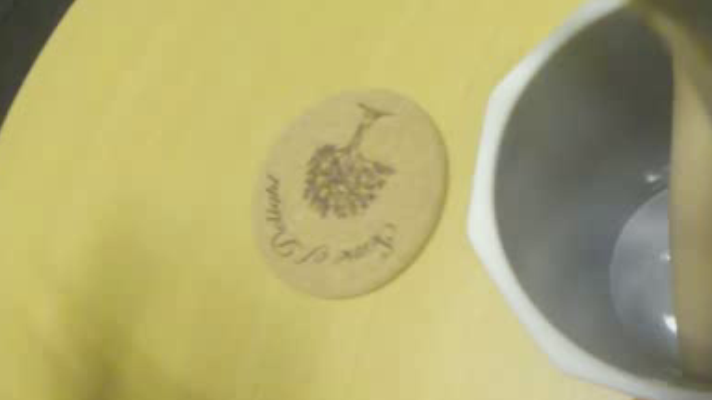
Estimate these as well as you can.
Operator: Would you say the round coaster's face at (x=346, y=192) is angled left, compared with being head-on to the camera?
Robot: yes
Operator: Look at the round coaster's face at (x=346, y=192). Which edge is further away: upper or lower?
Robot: upper
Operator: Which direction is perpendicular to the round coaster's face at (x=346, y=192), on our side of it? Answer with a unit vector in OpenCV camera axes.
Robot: [-0.51, -0.37, -0.77]
